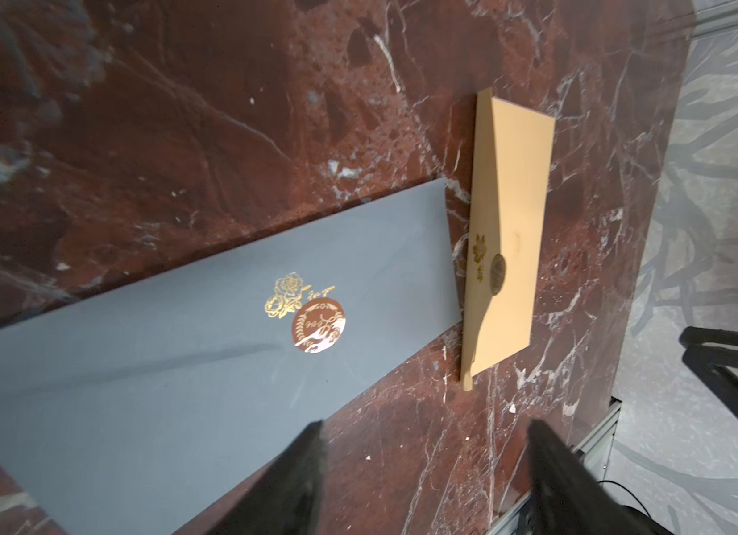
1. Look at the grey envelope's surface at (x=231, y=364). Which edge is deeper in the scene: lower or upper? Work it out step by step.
Normal (right, down, forward): (0.50, 0.22, -0.84)
Result: Lower.
